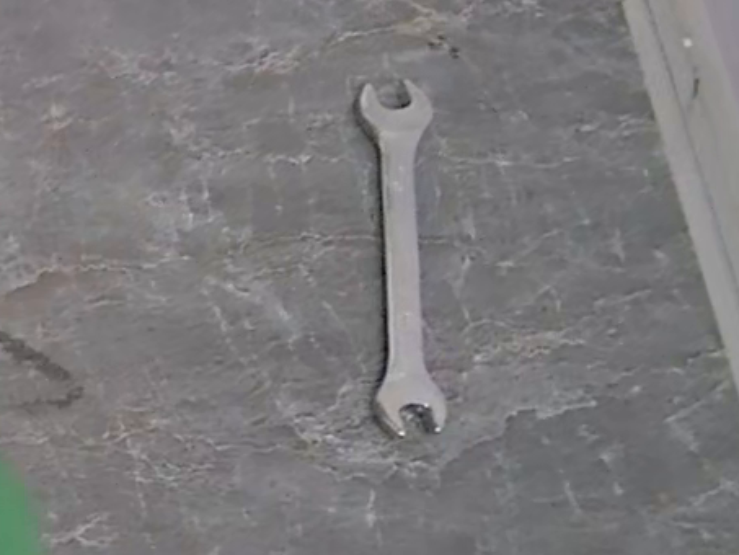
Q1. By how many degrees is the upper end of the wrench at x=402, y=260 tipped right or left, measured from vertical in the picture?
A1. left by 2°

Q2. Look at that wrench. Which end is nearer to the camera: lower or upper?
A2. lower

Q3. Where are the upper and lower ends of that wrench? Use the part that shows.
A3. x=395, y=77 and x=408, y=436

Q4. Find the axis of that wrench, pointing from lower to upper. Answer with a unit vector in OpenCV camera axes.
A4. (-0.06, -0.84, 0.54)

